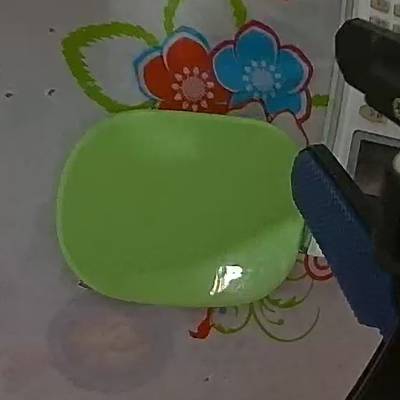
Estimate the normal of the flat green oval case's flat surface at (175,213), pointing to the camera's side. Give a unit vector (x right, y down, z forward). (0.15, 0.08, -0.99)
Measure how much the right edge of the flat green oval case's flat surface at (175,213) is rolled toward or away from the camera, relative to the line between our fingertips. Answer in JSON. {"direction": "toward", "degrees": 3}
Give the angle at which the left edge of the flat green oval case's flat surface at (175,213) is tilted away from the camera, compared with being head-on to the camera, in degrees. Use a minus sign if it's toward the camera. -6
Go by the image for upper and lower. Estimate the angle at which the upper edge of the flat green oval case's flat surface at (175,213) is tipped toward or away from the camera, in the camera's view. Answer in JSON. {"direction": "toward", "degrees": 6}
